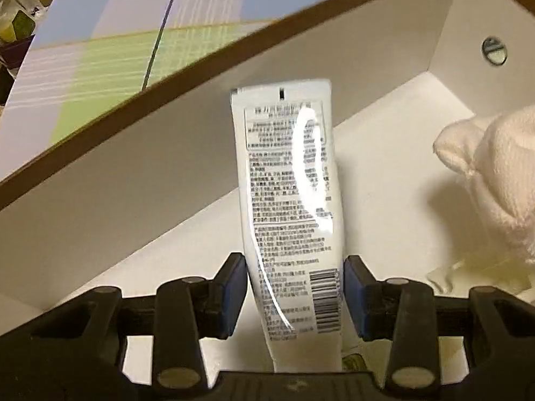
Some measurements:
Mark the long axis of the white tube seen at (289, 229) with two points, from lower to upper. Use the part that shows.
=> (305, 374) and (274, 83)
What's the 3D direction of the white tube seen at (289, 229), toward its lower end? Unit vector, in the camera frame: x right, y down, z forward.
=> x=0.10, y=0.99, z=-0.07
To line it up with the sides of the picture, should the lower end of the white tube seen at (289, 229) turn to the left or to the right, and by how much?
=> turn it left by 6 deg
